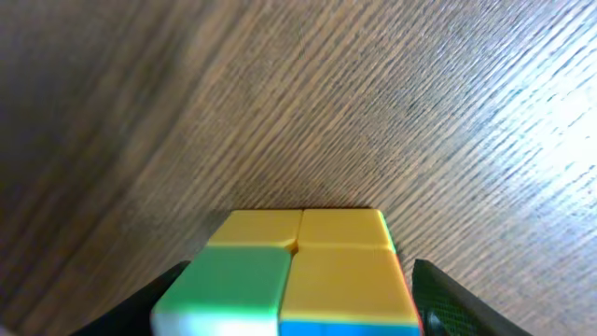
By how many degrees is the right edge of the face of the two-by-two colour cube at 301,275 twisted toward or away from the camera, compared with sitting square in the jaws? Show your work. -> Normal (right, down, forward): [-0.05, -0.95, -0.30]
Line between the fingertips: [1.00, 0.01, 0.00]
Result: toward the camera by 3 degrees
